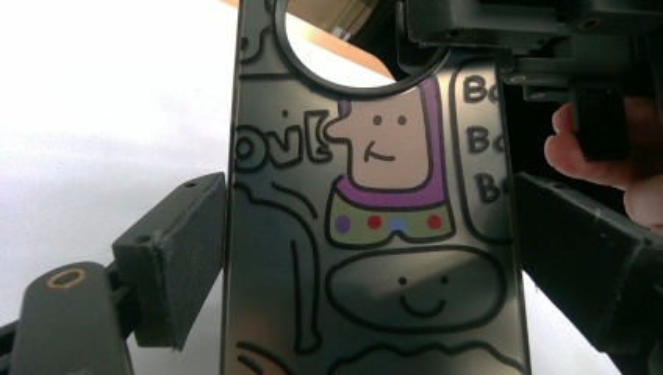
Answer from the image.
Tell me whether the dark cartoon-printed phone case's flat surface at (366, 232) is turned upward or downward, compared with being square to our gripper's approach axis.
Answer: Upward.
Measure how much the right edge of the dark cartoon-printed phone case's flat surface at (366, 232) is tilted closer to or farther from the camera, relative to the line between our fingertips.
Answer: Closer to the camera by 2°.
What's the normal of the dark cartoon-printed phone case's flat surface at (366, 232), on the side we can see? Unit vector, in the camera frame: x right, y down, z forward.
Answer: (-0.03, -0.20, -0.98)
